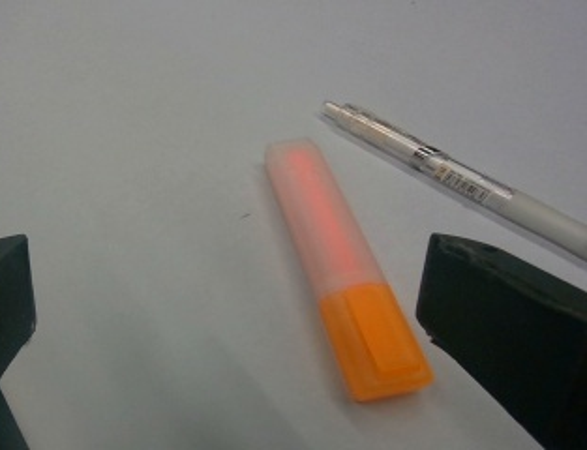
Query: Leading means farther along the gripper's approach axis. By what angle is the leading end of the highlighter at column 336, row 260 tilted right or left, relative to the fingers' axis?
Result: 10 degrees left
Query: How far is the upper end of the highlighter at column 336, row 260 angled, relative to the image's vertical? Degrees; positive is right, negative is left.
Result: -23
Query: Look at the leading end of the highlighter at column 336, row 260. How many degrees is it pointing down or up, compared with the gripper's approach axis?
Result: 35 degrees up
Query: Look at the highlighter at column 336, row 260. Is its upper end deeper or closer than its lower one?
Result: deeper
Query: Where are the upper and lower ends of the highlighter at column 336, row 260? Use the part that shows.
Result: column 285, row 140 and column 395, row 397
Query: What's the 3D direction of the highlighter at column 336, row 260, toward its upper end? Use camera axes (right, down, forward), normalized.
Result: (-0.29, -0.79, 0.53)
